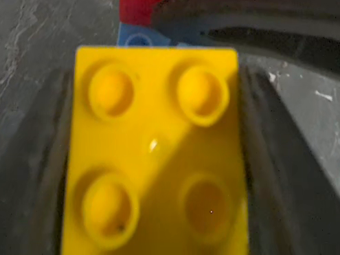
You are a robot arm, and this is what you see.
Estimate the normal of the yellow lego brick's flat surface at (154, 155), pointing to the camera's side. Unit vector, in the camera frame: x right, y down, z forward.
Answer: [0.08, -0.10, -0.99]
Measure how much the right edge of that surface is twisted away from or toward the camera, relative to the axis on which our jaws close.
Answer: 3° away from the camera
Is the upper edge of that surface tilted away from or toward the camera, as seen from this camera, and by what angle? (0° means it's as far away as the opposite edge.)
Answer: 3° away from the camera
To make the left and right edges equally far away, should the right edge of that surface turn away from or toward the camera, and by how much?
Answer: turn it 3° toward the camera
